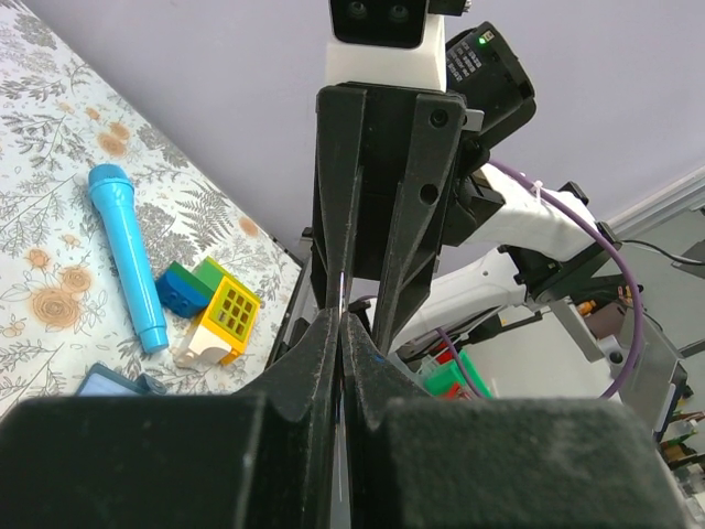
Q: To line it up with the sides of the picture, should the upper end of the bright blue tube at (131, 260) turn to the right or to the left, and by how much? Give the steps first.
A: Ends: upper (103, 164); lower (158, 351)
Result: turn it to the right by 16°
